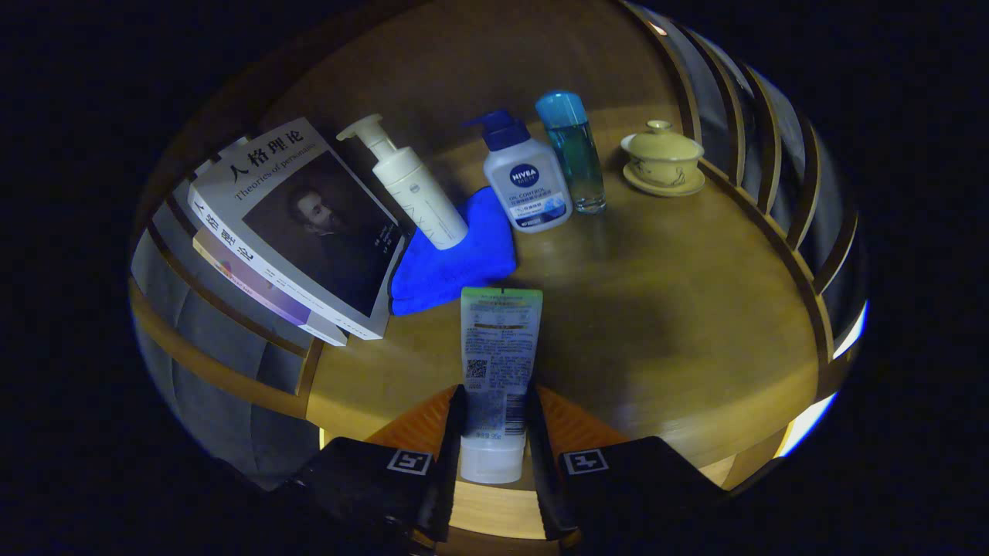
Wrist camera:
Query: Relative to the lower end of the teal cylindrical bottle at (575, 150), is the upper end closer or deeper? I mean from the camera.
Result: Closer
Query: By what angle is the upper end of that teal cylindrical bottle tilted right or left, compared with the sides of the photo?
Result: Left by 16°
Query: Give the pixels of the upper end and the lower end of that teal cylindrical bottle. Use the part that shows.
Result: (553, 90) and (590, 214)
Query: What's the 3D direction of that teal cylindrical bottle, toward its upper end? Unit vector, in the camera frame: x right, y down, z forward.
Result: (-0.38, -0.56, -0.73)
